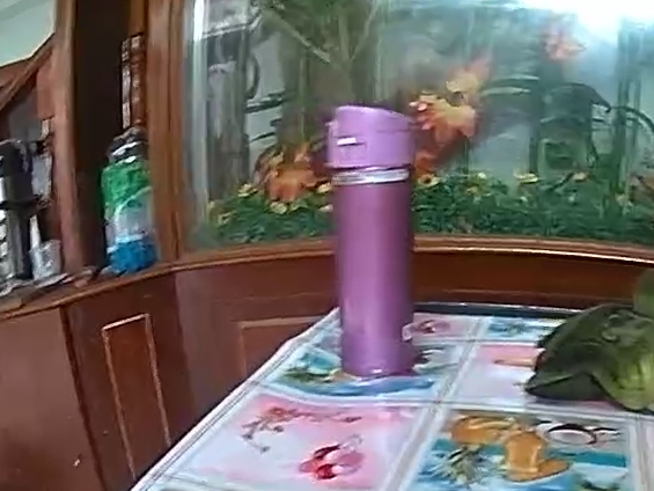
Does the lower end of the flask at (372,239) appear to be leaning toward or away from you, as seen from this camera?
Away from me.
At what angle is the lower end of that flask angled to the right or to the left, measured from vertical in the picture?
To the right by 1°.
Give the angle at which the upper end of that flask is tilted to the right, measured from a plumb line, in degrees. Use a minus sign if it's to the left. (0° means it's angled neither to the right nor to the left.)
-1
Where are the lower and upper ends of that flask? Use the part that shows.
(377,378) and (373,102)
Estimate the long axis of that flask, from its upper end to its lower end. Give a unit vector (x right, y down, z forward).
x=0.07, y=0.99, z=0.15
